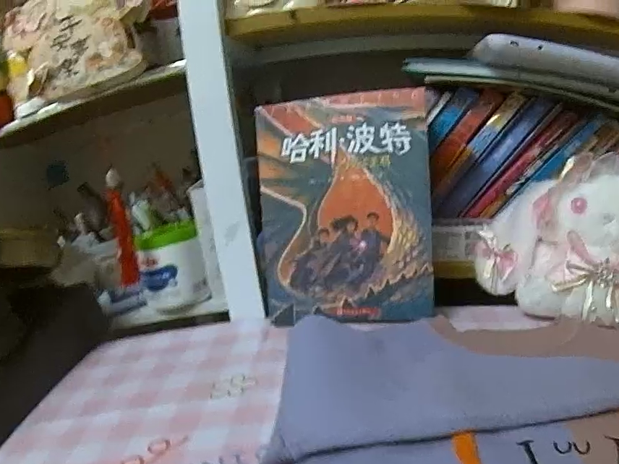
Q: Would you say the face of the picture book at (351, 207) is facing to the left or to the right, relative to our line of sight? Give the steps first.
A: Normal (right, down, forward): x=-0.31, y=0.00, z=-0.95
Result: Left.
